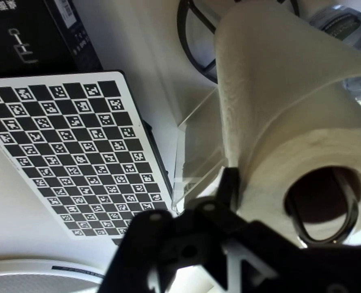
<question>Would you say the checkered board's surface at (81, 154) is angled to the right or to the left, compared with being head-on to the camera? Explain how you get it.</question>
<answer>Normal (right, down, forward): x=-0.21, y=0.63, z=-0.75
Result: To the left</answer>
